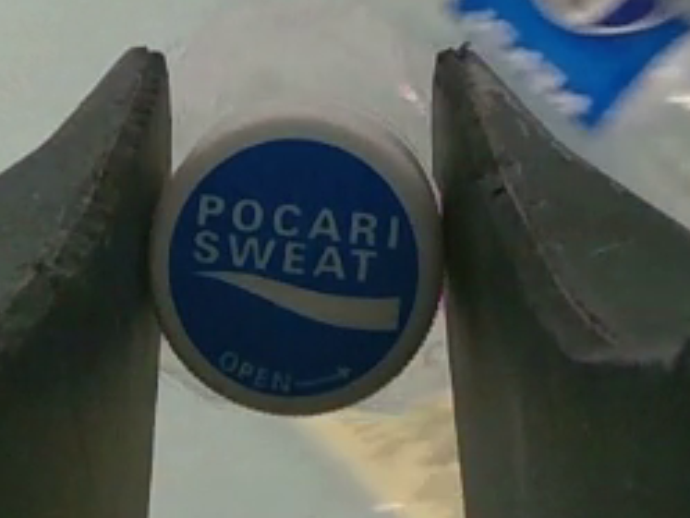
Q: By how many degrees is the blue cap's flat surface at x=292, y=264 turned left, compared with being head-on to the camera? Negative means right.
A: 2
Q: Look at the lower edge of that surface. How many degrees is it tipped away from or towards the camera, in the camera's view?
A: 3 deg away from the camera.
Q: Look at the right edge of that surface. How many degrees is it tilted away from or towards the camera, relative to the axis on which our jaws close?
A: 0 deg.
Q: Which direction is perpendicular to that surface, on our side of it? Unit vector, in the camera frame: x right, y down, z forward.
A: (0.01, 0.05, -1.00)
